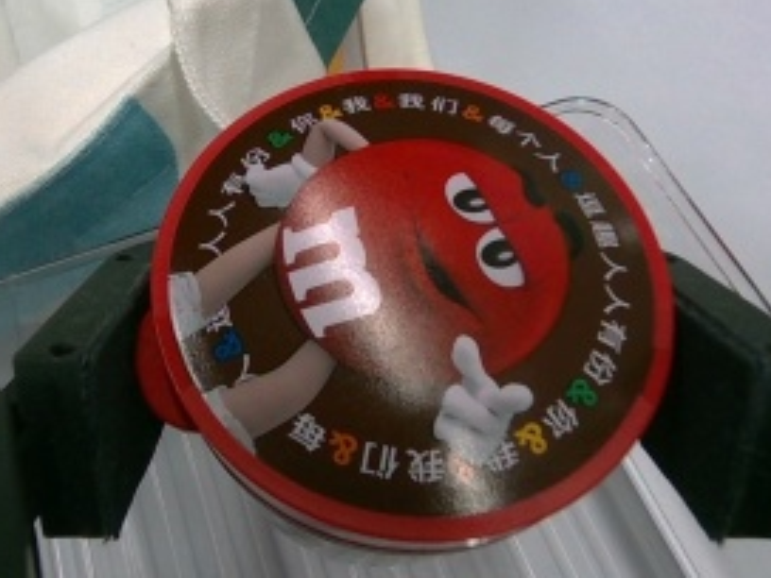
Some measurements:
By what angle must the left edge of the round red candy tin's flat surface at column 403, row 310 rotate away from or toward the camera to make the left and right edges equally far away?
Turn it away from the camera by 8°.
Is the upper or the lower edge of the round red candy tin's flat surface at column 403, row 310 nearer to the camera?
Lower.
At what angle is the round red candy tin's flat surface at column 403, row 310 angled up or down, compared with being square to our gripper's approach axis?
Up by 43°.
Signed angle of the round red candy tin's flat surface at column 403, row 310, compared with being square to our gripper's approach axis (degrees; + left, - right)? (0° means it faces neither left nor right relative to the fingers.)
-1
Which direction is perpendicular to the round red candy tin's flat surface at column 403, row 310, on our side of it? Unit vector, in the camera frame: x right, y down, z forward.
(0.10, -0.37, -0.93)
